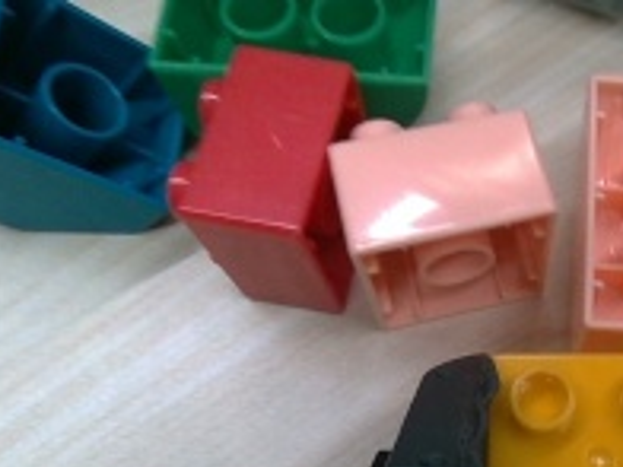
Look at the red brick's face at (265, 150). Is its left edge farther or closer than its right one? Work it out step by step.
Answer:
Normal (right, down, forward): [-0.21, -0.44, -0.87]
Result: farther
